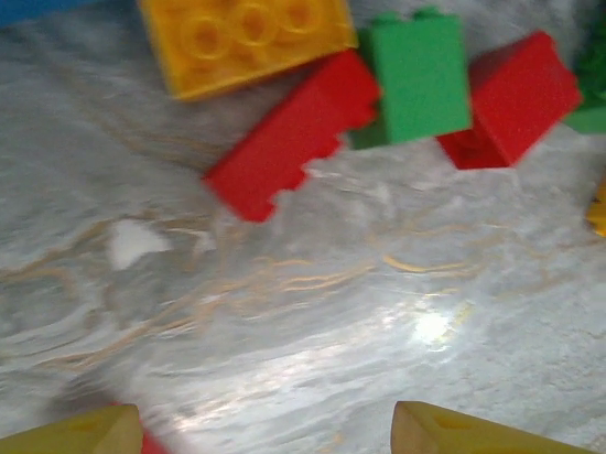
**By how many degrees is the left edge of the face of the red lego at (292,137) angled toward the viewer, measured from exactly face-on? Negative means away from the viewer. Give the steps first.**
Normal (right, down, forward): x=0.32, y=0.10, z=-0.94
Result: 17

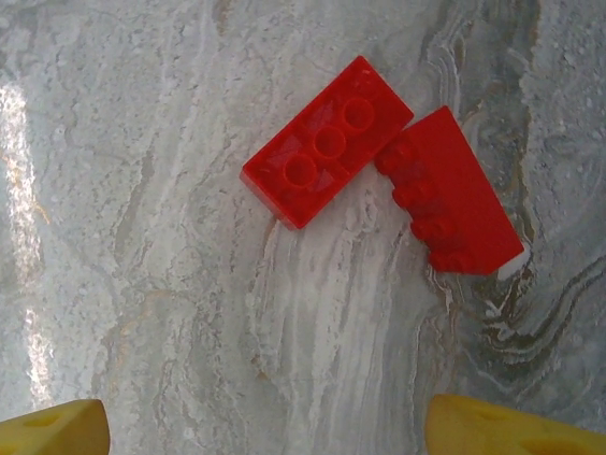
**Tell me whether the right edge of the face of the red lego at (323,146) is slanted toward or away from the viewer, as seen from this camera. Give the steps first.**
Normal (right, down, forward): x=0.23, y=-0.05, z=-0.97
Result: away from the viewer

